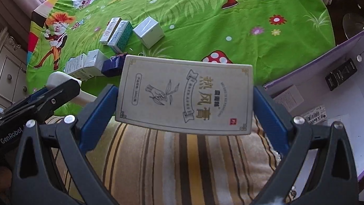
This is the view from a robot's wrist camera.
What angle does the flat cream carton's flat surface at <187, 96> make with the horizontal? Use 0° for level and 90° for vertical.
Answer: 18°
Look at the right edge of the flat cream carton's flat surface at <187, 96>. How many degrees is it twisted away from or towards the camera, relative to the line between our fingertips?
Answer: 2° towards the camera
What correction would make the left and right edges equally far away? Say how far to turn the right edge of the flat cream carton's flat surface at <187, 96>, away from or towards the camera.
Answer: Turn it 1° away from the camera
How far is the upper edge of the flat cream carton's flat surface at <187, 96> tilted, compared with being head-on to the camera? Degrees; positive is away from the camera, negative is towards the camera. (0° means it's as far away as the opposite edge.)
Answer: 6
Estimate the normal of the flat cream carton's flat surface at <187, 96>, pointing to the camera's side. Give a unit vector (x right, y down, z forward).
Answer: (-0.06, -0.07, -1.00)
